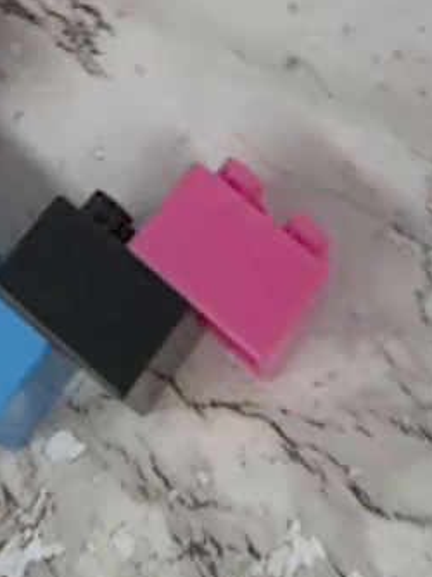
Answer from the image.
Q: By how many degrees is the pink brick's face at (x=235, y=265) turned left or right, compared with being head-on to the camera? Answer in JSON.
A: {"direction": "left", "degrees": 2}
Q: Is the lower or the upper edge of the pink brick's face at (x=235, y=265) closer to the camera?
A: the lower edge
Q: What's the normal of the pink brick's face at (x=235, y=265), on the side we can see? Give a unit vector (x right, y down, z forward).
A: (-0.04, -0.17, -0.98)
